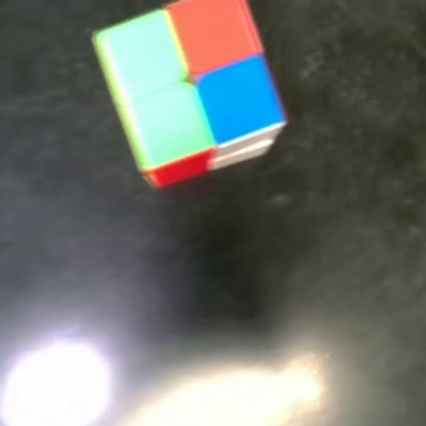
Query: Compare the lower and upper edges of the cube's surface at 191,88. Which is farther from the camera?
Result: Upper.
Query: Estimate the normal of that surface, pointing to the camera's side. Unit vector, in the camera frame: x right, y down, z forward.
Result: x=0.02, y=-0.07, z=-1.00
